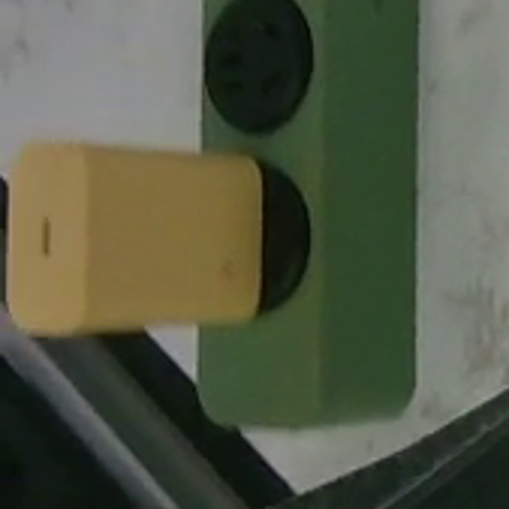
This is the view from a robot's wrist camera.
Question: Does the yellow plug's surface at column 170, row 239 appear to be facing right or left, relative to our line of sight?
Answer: right

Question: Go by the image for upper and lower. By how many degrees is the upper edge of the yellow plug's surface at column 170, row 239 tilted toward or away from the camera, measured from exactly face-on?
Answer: 1° away from the camera

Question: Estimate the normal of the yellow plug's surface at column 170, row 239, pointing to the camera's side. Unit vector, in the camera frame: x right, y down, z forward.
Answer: [0.61, 0.00, -0.80]

